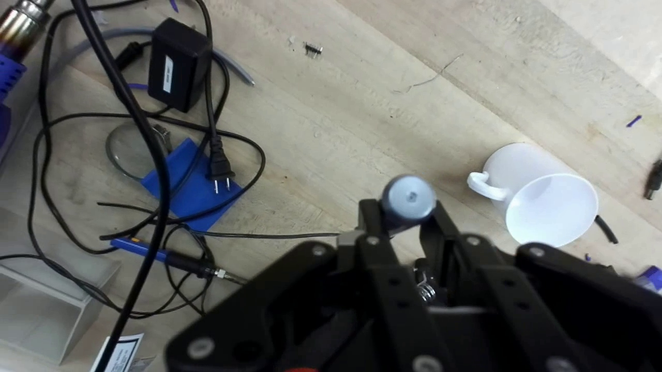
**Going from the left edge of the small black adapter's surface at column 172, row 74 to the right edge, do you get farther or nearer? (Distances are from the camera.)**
Nearer.

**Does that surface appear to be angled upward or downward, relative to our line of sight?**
Down.

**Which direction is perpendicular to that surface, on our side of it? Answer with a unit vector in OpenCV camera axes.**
(-0.24, 0.68, -0.69)

